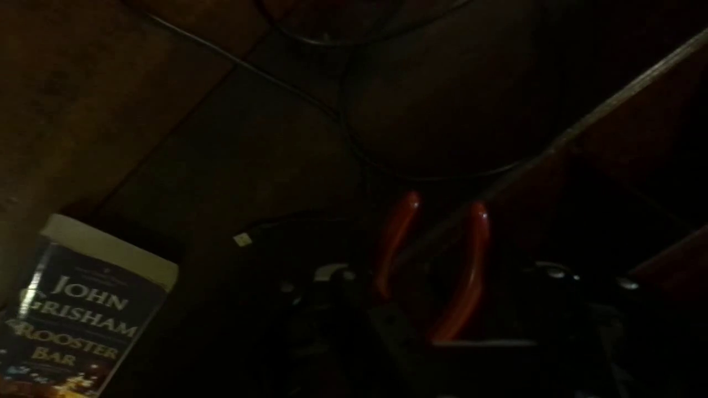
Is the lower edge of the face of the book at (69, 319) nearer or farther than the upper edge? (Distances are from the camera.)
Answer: Farther.
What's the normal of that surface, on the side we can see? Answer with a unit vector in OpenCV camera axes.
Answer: (0.13, 0.53, -0.84)
